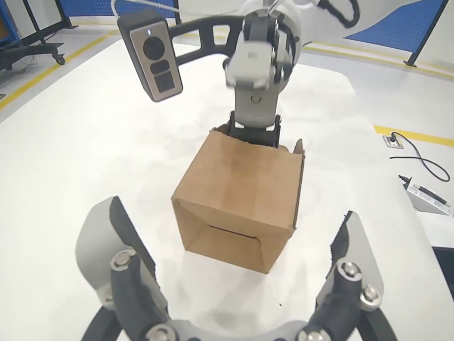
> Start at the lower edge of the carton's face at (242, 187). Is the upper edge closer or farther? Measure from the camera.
farther
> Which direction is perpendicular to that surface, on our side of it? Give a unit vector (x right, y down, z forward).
(0.04, -0.71, -0.70)
